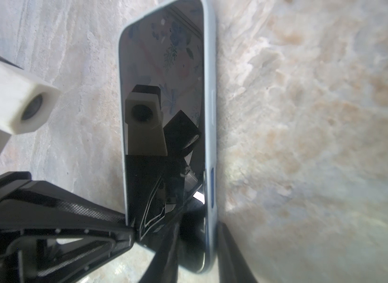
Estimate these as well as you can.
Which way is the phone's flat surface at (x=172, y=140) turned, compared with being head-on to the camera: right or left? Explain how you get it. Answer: Normal (right, down, forward): x=-0.52, y=0.08, z=-0.85
Result: Left.
